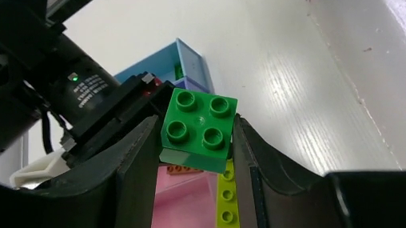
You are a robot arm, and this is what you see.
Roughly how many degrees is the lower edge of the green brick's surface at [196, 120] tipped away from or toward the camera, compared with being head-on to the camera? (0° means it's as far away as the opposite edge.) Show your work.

Normal (right, down, forward): (0.02, -0.43, -0.90)
Result: 24° toward

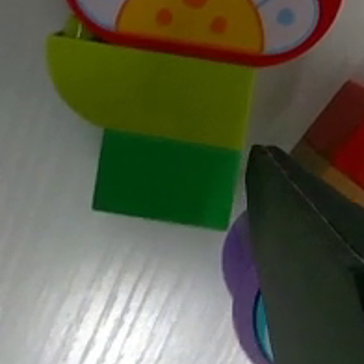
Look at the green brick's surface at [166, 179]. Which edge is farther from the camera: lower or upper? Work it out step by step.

Normal (right, down, forward): (0.02, 0.27, -0.96)
Result: Lower

